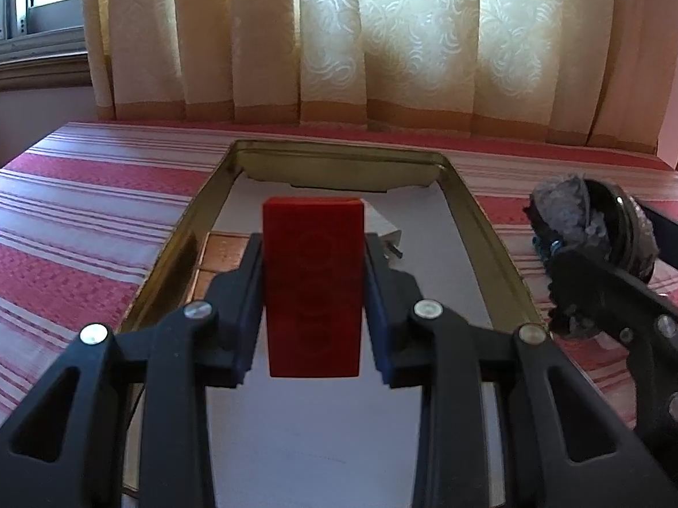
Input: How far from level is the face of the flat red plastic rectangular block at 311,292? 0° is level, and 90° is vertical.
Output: 67°
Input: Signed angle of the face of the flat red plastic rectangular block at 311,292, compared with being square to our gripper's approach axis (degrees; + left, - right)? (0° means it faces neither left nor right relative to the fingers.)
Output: 0
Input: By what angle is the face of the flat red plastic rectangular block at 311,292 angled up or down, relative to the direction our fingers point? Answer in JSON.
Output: {"direction": "up", "degrees": 14}
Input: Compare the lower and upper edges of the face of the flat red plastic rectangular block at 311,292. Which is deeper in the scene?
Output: the lower edge
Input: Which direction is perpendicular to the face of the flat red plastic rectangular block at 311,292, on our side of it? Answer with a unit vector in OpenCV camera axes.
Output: x=0.09, y=0.30, z=-0.95
